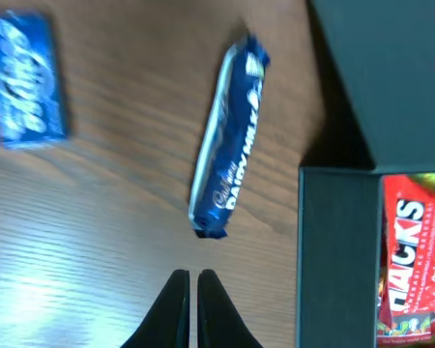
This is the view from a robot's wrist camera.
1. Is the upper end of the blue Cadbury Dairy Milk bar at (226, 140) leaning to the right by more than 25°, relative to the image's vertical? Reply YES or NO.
NO
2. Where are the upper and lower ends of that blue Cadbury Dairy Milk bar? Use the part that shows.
(252, 36) and (203, 237)
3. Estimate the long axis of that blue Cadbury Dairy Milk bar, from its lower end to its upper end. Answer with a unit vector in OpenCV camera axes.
[0.23, -0.97, 0.01]
